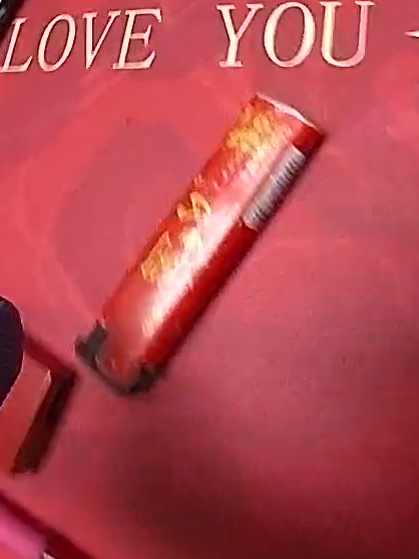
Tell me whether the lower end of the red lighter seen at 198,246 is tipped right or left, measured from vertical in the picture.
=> left
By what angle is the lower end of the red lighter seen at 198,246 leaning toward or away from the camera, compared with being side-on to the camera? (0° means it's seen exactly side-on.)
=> 6 degrees away
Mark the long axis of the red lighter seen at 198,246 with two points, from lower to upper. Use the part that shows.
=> 103,382 and 294,108
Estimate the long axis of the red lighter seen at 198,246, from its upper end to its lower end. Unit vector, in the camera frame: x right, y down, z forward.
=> x=-0.57, y=0.81, z=0.13
